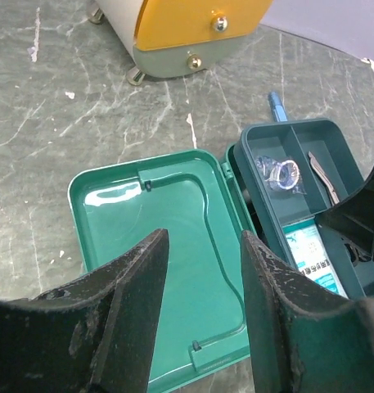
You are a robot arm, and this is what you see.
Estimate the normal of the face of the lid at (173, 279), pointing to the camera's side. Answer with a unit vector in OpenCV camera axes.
[0.20, -0.34, -0.92]
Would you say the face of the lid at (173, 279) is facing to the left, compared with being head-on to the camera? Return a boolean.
False
